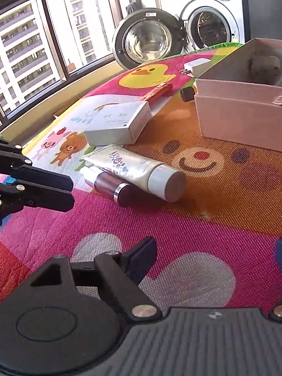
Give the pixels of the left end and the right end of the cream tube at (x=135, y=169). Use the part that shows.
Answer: (x=86, y=147) and (x=184, y=190)
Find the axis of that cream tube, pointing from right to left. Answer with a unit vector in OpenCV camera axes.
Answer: [-0.63, -0.31, 0.71]
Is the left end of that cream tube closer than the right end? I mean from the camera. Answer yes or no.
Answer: No.
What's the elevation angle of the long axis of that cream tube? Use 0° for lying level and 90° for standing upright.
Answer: 4 degrees.
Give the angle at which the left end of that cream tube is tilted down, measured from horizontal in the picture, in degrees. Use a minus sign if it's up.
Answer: -24
